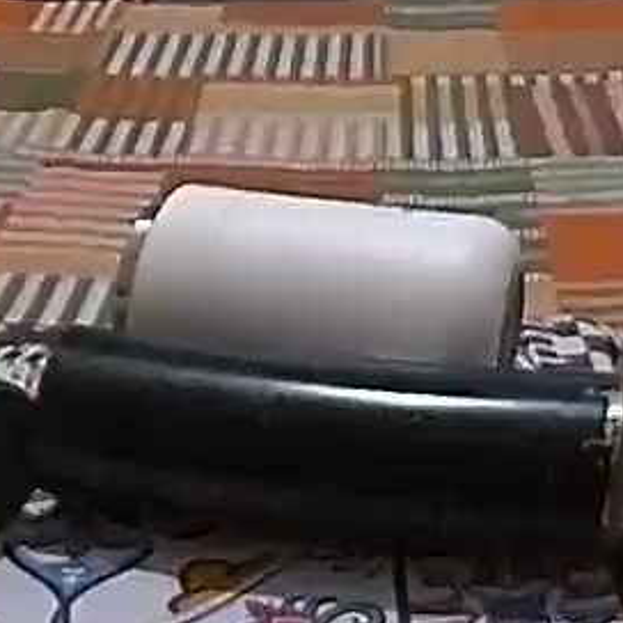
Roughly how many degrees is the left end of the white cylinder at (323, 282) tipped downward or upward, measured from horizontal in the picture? upward by 7°
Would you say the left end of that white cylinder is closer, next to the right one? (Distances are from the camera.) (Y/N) N
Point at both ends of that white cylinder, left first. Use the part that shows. (124, 253) and (522, 304)
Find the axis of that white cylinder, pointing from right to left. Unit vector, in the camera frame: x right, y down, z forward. (-0.96, -0.15, 0.24)
